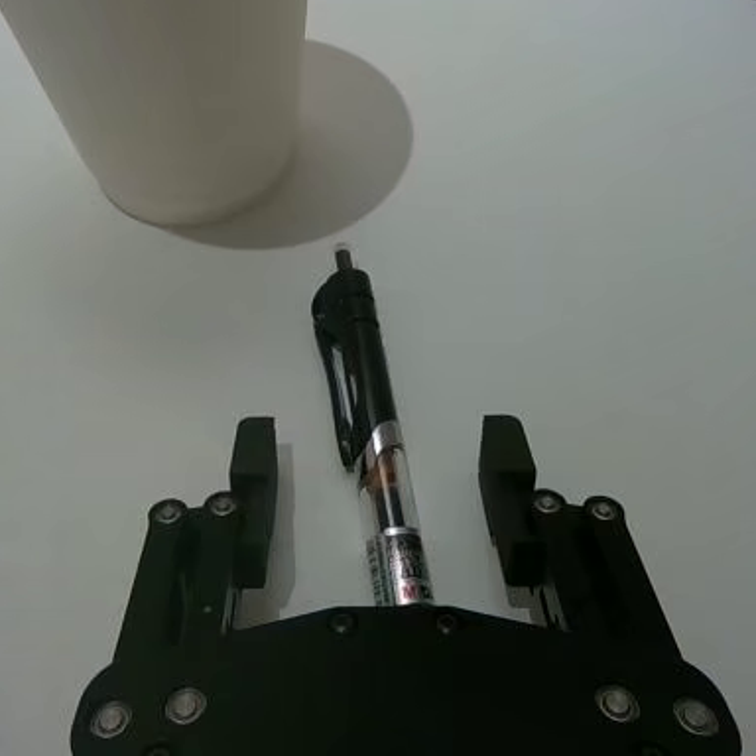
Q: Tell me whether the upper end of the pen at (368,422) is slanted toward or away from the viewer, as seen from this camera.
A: away
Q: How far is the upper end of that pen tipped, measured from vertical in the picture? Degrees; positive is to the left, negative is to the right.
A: 13
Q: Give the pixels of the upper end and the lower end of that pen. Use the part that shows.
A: (329,251) and (410,607)
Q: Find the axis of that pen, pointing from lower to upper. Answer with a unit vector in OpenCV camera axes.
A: [-0.21, -0.85, 0.49]
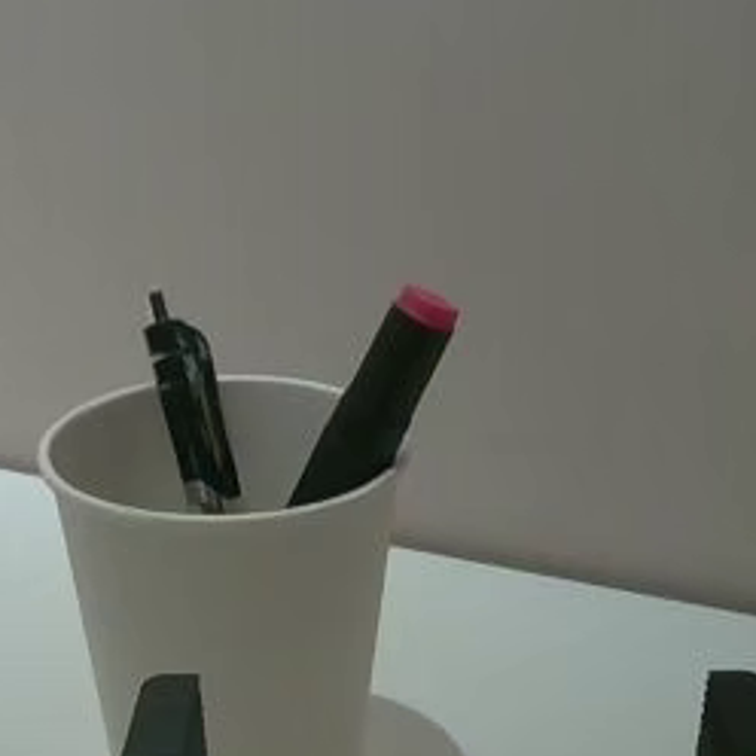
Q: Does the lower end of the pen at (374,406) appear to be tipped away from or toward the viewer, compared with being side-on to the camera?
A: away
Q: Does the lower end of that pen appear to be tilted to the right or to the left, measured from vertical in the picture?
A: left
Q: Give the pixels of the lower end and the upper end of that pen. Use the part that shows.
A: (312,516) and (436,295)
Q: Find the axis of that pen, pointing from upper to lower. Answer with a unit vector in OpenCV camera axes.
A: [-0.45, 0.80, 0.39]
